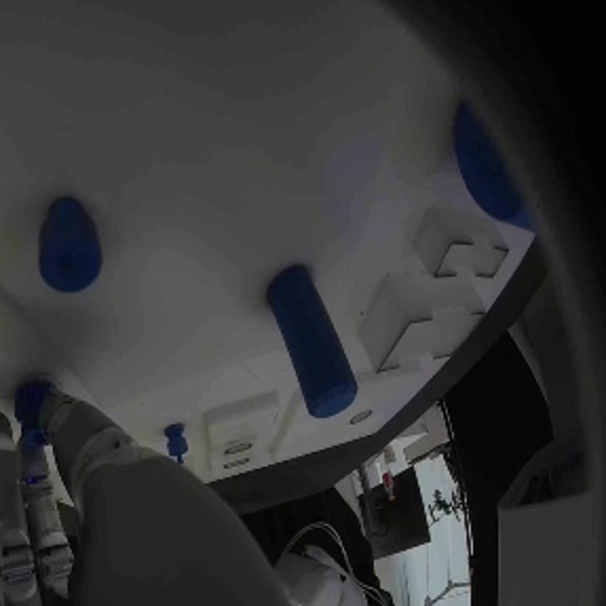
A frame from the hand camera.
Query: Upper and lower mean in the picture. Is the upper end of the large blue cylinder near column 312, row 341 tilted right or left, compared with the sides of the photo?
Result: left
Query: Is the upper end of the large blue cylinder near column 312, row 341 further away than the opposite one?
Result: yes
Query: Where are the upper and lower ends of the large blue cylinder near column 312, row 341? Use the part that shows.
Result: column 281, row 273 and column 338, row 412
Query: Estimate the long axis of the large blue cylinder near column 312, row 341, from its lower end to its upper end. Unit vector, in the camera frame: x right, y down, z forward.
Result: [-0.44, -0.75, 0.49]
